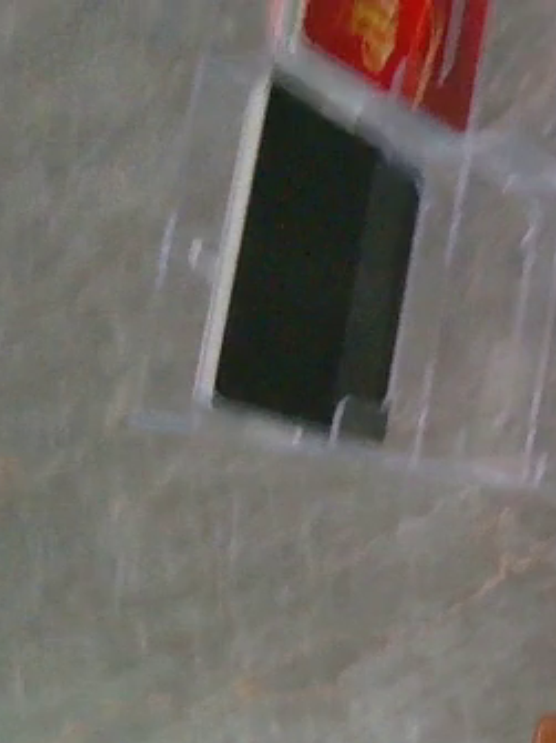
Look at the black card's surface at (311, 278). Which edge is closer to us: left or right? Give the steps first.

Normal (right, down, forward): [0.52, -0.04, -0.86]
Result: the left edge

